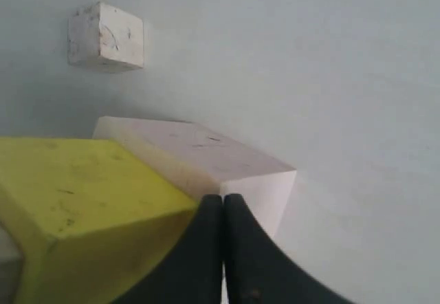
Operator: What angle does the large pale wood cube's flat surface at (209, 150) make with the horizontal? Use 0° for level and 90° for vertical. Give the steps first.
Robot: Normal (right, down, forward): (0.31, -0.92, -0.24)
Up: (-0.56, 0.02, -0.83)
Result: 90 degrees
